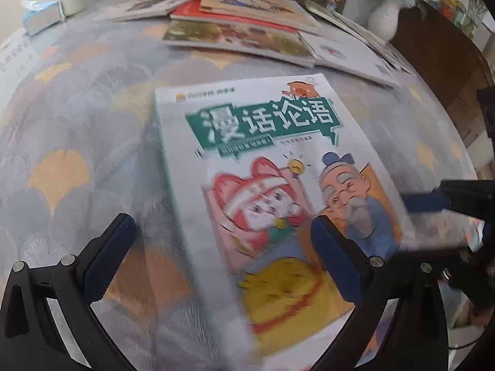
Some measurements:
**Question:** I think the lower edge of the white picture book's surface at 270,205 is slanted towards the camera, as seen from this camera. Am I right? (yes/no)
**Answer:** Yes

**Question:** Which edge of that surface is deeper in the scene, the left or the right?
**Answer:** Right

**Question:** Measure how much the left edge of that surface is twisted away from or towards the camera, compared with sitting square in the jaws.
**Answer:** Towards by 6 degrees

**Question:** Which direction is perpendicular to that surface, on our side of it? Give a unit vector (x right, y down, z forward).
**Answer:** x=0.22, y=-0.41, z=-0.89

